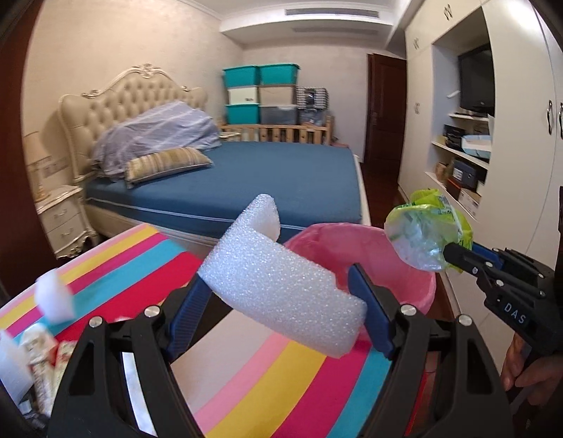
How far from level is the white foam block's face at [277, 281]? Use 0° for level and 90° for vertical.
30°.
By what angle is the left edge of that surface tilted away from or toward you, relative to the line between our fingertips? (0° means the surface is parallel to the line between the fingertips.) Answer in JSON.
{"direction": "toward", "degrees": 2}
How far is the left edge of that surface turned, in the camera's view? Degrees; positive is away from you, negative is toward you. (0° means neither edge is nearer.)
-2
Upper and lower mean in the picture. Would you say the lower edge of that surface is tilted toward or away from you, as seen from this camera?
Toward.
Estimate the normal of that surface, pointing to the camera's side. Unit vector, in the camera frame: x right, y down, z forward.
(0.05, -0.56, -0.83)
